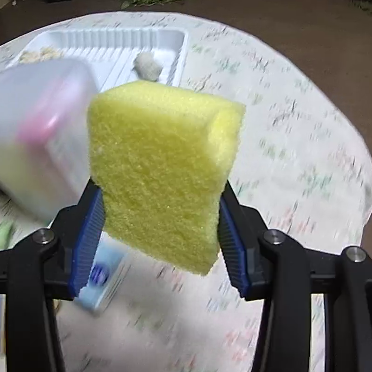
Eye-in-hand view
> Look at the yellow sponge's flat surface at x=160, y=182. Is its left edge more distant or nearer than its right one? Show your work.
Normal (right, down, forward): x=-0.38, y=0.41, z=-0.83
Result: More distant
